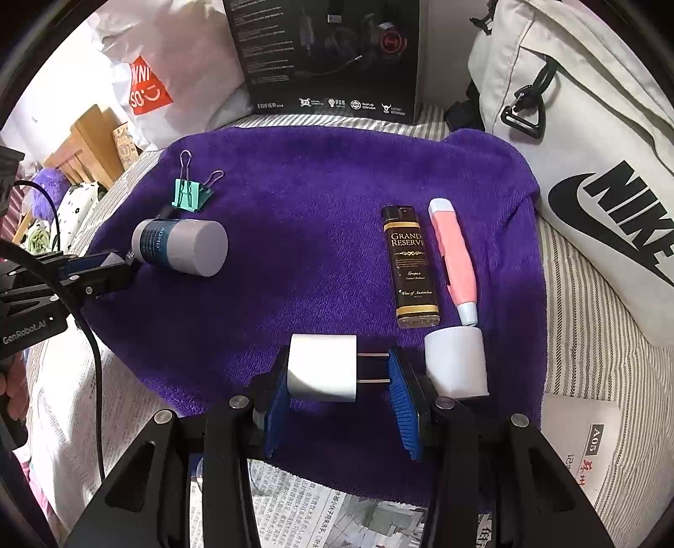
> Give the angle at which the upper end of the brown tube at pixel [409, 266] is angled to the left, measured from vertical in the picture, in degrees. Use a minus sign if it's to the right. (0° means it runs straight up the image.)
11
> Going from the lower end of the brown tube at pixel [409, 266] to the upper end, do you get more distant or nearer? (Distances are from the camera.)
More distant.
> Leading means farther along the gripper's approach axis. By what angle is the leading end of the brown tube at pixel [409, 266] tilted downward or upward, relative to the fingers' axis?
Upward by 48 deg.
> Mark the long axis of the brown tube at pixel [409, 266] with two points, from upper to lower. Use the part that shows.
[396, 204] and [420, 328]
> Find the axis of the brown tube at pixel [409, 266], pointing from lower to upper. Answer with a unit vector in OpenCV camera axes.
x=-0.02, y=-0.86, z=0.51
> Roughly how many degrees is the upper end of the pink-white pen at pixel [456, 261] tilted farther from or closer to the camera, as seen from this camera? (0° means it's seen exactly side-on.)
Farther from the camera by 31 deg.
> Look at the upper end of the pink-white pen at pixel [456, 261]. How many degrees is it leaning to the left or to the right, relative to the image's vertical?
To the left by 16 deg.
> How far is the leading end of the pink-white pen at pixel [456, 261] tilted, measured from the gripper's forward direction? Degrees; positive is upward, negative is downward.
48
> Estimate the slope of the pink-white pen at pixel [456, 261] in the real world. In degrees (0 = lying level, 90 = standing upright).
1 deg.
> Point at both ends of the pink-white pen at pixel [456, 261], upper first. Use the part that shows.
[435, 198] and [472, 326]
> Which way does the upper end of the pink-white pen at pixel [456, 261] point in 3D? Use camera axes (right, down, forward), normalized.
x=-0.02, y=-0.86, z=0.51
